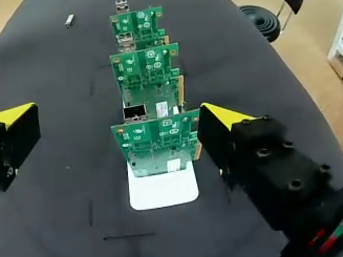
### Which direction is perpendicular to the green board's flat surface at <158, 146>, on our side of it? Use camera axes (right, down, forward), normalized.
(0.21, 0.84, -0.50)

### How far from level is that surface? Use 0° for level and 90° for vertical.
90 degrees

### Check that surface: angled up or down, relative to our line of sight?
down

